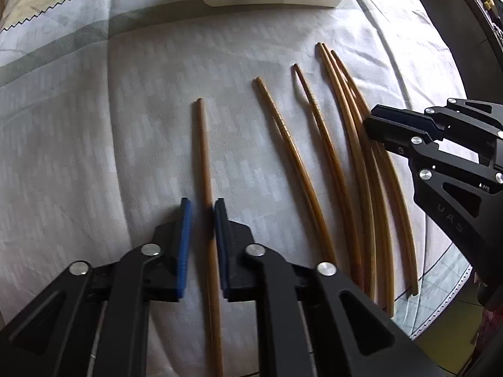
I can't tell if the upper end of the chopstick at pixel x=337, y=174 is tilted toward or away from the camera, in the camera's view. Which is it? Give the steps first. Ends: upper x=295, y=63; lower x=358, y=290
Axis, lower to upper (right, down, forward): x=-0.30, y=-0.95, z=-0.07
Result: Toward the camera
